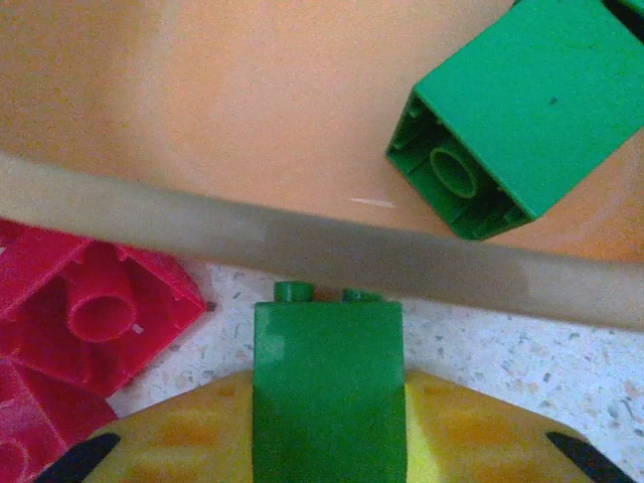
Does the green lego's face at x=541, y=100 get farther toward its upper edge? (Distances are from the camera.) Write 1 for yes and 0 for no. 1
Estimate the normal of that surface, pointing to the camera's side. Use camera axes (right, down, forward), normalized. [-0.03, -0.14, -0.99]
